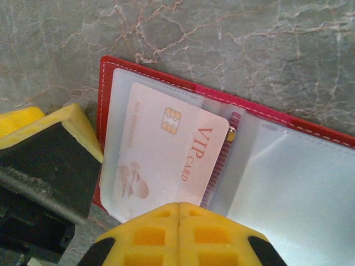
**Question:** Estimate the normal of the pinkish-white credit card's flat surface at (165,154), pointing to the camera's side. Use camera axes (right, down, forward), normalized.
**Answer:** x=-0.50, y=0.20, z=-0.84

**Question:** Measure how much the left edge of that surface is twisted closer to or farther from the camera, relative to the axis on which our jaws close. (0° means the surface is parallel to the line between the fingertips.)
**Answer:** 30 degrees farther

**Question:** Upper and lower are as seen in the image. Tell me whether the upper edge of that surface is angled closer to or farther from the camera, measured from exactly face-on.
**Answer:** Closer

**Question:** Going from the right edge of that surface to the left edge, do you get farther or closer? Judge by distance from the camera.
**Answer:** Farther

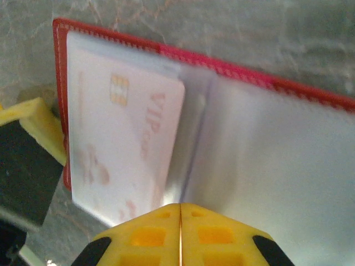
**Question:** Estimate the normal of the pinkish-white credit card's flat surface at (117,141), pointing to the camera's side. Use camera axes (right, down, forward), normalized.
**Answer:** x=-0.45, y=0.32, z=-0.83

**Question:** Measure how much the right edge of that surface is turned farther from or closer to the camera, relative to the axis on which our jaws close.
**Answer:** 26 degrees closer

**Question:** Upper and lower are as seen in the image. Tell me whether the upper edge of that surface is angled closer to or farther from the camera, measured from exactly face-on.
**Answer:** Closer

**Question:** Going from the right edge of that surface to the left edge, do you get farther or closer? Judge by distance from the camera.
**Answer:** Farther

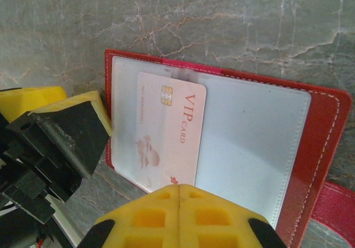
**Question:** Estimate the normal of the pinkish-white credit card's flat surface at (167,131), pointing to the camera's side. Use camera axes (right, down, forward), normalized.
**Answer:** x=-0.60, y=0.20, z=-0.77

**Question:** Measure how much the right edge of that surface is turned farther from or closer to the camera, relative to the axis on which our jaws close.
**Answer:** 37 degrees closer

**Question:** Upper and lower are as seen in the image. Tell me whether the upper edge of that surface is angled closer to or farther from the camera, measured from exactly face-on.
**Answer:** Closer

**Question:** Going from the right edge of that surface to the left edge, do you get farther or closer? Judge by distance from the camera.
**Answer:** Farther

